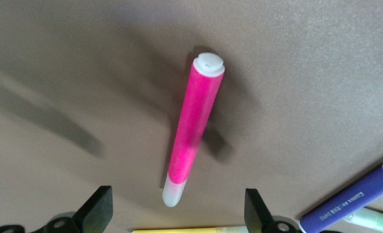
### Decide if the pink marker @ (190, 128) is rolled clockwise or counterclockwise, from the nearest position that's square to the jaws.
CW

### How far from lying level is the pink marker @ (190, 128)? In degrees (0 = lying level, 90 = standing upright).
1 degree

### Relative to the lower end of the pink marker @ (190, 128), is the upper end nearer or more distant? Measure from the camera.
nearer

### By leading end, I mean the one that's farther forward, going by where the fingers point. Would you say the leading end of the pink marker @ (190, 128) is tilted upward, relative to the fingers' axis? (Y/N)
N

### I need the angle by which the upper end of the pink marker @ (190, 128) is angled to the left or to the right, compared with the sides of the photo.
right by 15 degrees

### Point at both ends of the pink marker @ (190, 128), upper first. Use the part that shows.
(210, 53) and (169, 206)

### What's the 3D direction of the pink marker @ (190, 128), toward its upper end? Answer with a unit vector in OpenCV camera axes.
(0.19, -0.72, -0.67)

